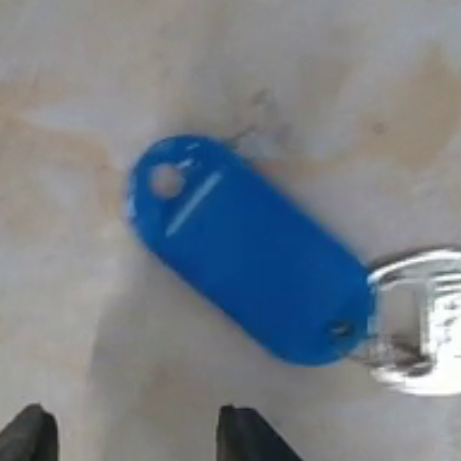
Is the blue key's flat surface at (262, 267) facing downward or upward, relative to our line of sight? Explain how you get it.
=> Normal (right, down, forward): x=-0.07, y=0.13, z=-0.99
Result: Down
